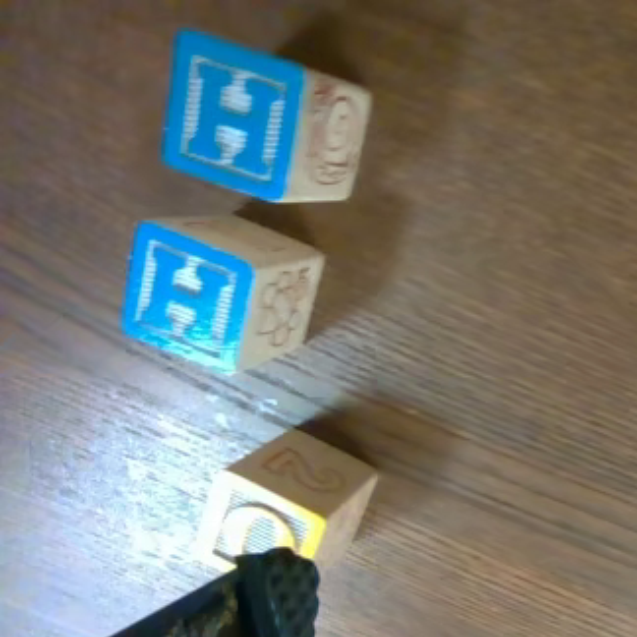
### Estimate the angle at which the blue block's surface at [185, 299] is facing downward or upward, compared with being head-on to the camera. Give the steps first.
Normal (right, down, forward): x=-0.51, y=0.19, z=-0.84
Result: 13 degrees down

